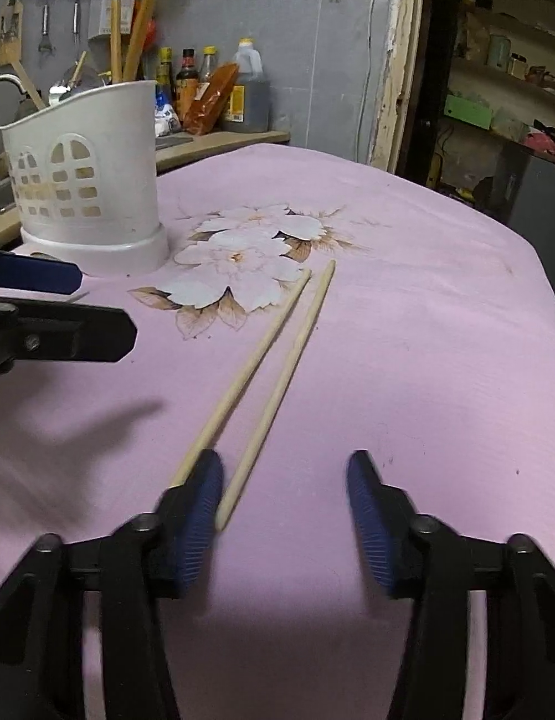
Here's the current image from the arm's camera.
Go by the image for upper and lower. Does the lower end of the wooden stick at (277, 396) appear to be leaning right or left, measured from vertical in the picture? Left.
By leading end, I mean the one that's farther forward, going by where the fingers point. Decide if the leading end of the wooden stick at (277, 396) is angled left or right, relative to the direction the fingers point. Right.
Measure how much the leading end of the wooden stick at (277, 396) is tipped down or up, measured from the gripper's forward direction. Up by 31°.
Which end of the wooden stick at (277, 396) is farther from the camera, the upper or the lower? Upper.
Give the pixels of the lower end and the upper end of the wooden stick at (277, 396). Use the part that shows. (217, 530) and (336, 261)
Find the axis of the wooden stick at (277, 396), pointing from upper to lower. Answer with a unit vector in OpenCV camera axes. (-0.32, 0.66, -0.68)
